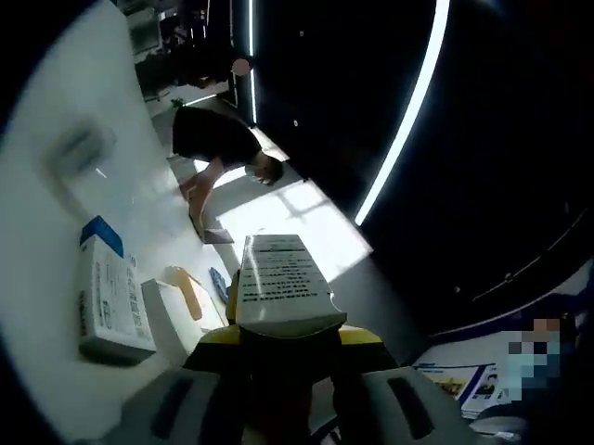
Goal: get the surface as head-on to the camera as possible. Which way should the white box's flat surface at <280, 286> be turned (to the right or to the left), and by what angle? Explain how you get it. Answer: Normal (right, down, forward): [0.00, -0.95, -0.33]
Result: Turn it to the right by 4°
